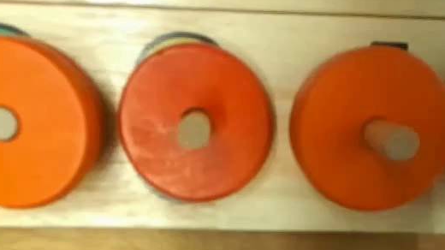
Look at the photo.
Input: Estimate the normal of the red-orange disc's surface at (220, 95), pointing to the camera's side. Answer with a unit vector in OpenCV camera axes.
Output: x=-0.02, y=0.07, z=-1.00
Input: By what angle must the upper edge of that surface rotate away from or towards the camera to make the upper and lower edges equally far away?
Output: turn it away from the camera by 2 degrees
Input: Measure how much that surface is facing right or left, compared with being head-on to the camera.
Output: left by 1 degree
